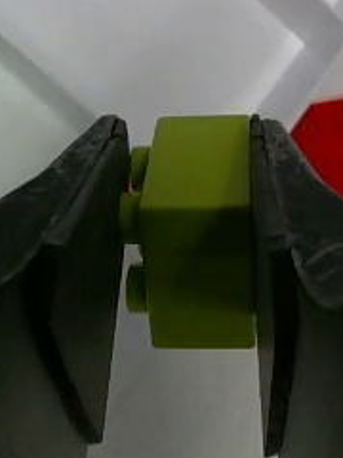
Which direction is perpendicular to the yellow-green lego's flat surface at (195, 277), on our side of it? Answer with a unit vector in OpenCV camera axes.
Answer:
[-0.05, 0.61, -0.79]
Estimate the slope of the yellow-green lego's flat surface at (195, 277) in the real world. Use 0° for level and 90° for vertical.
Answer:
40 deg.
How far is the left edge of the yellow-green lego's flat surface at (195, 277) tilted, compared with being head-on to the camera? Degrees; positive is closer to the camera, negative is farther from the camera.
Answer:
-1
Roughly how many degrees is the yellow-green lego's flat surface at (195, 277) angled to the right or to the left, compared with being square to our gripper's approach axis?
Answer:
1 deg to the right.
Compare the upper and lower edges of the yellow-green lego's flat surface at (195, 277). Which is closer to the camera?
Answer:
The upper edge.
